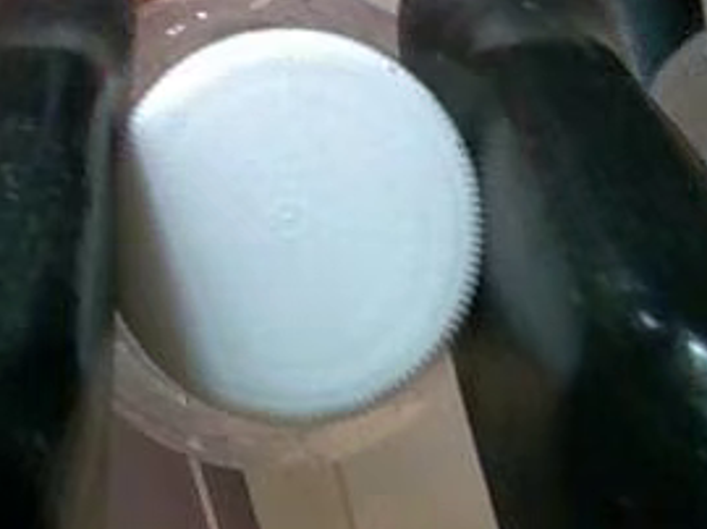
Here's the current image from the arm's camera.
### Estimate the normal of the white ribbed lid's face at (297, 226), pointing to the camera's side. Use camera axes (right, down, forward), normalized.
x=0.03, y=0.13, z=-0.99

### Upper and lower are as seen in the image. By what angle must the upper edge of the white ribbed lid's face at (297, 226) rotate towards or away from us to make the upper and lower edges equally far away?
turn it away from us by 6°

